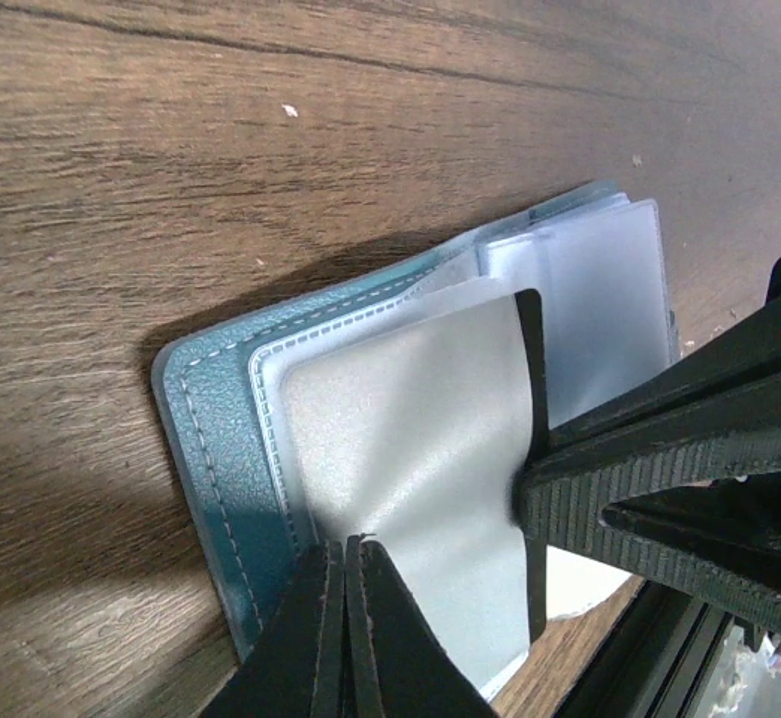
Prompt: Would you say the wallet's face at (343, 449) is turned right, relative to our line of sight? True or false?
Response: True.

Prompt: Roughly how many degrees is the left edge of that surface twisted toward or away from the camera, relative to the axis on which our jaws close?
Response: 37° toward the camera.

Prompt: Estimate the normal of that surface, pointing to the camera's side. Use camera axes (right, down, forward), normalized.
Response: (0.67, 0.06, -0.74)

